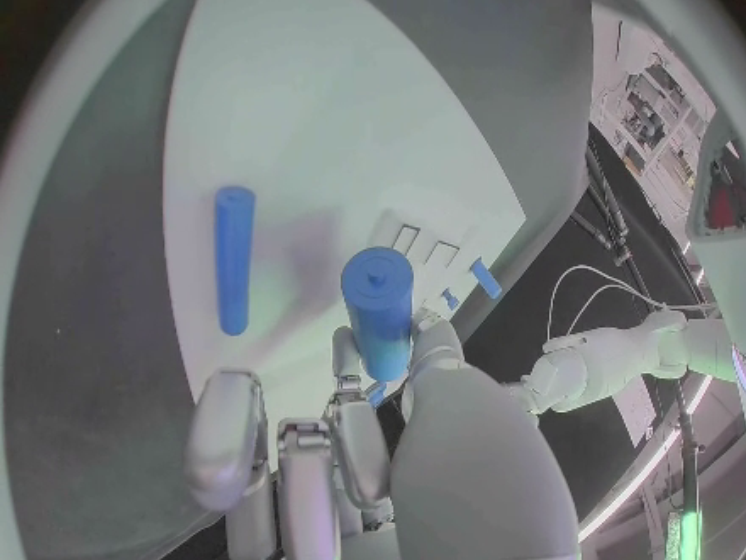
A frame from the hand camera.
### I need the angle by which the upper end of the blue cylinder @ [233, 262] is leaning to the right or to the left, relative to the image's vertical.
0 degrees

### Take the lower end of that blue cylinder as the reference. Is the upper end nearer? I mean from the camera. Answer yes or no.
yes

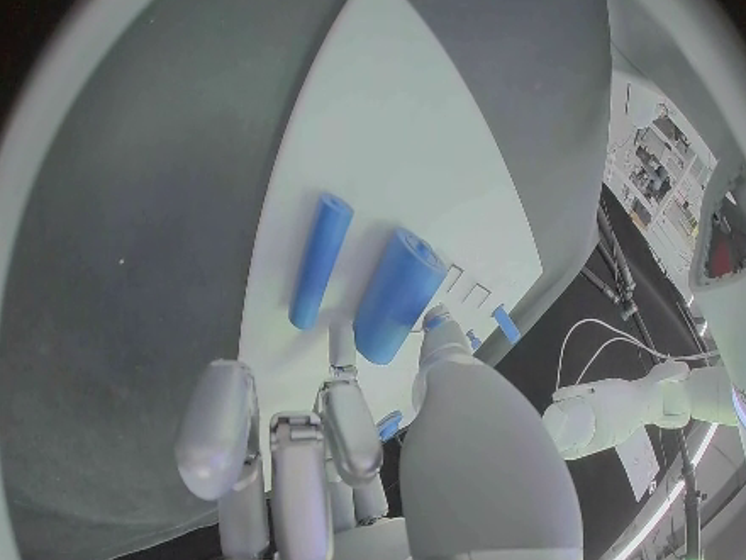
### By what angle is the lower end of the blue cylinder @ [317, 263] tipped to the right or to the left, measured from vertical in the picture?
left by 18 degrees

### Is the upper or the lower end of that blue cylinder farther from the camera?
lower

